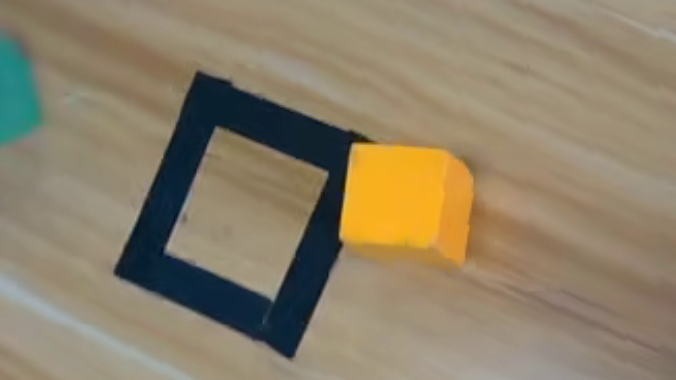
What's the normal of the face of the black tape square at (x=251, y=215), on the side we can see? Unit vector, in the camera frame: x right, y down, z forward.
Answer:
[-0.41, -0.24, -0.88]
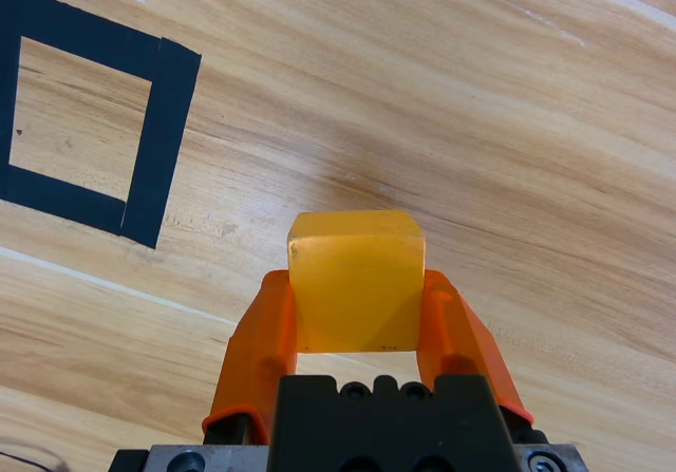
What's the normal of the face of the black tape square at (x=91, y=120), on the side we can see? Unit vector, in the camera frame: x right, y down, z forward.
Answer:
[-0.01, 0.26, -0.97]
